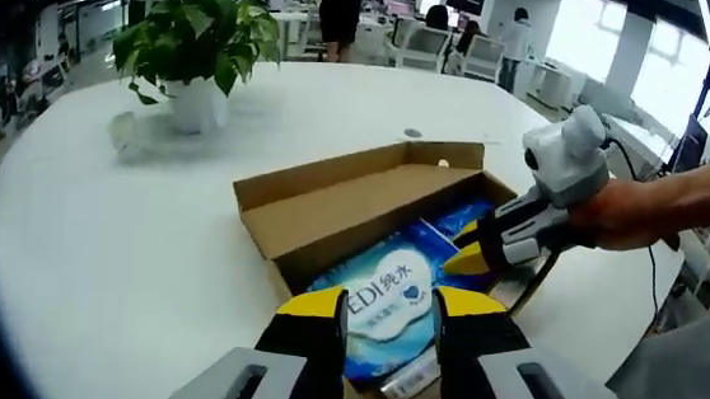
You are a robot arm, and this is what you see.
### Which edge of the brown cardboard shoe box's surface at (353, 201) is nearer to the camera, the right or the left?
right

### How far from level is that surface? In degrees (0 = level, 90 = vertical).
28 degrees

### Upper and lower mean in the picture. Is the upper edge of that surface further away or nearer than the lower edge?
further away

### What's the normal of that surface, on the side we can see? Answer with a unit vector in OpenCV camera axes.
x=-0.16, y=-0.94, z=-0.31

